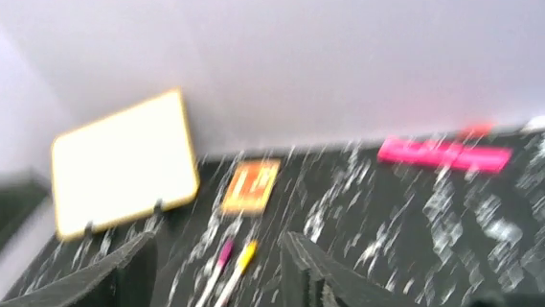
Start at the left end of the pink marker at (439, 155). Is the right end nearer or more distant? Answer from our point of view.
Nearer
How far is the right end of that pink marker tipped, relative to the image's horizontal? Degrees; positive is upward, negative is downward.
-6
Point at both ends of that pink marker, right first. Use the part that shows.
(509, 162) and (378, 148)
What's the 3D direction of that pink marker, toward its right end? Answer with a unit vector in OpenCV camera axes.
x=0.81, y=0.11, z=-0.58
